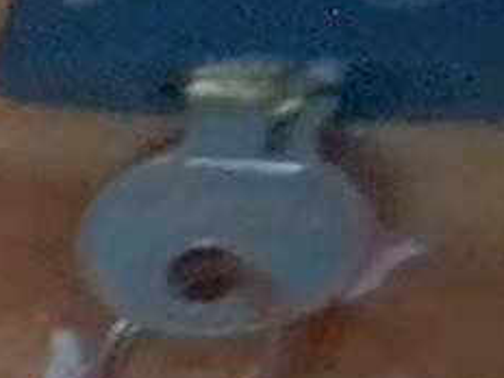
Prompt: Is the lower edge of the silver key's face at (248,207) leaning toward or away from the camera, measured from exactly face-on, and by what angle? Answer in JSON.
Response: {"direction": "toward", "degrees": 17}

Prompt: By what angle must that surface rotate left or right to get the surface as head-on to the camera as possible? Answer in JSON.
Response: {"turn": "none", "degrees": 0}

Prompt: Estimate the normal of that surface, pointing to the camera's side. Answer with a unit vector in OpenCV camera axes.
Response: [0.00, -0.30, -0.95]

